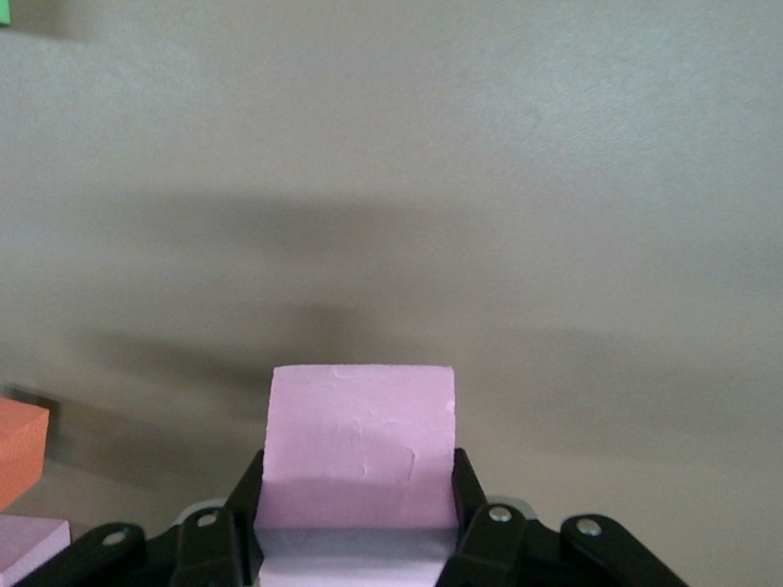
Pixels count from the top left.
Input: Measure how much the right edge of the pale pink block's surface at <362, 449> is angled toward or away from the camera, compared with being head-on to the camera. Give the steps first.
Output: Normal (right, down, forward): [-0.01, -0.54, -0.84]
Result: toward by 4°
